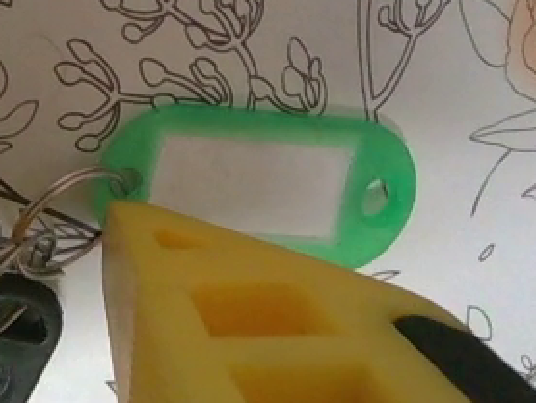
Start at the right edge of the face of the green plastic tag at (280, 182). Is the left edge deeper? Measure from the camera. No
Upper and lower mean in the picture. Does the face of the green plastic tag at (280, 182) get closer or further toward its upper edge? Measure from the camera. Closer
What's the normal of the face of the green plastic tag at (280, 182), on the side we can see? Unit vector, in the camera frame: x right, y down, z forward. [0.47, 0.56, -0.68]
